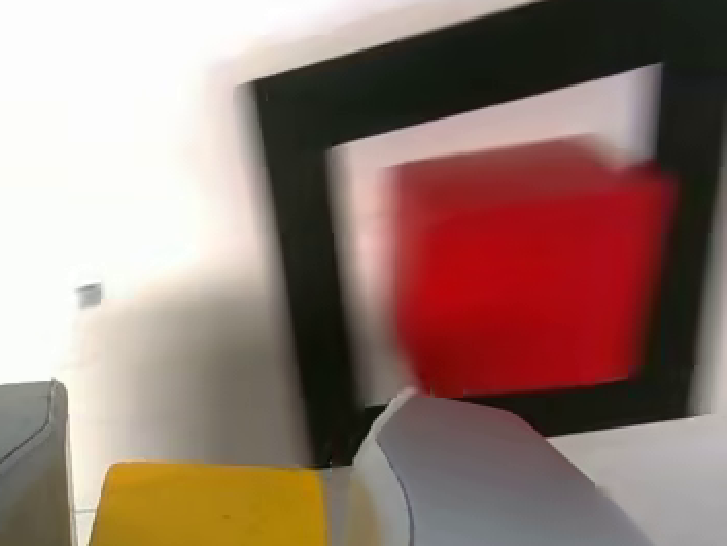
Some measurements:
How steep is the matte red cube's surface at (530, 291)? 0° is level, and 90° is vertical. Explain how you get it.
Normal (right, down, forward): (0.06, 0.36, -0.93)
Up: (0.14, 0.36, -0.92)
Result: 4°.
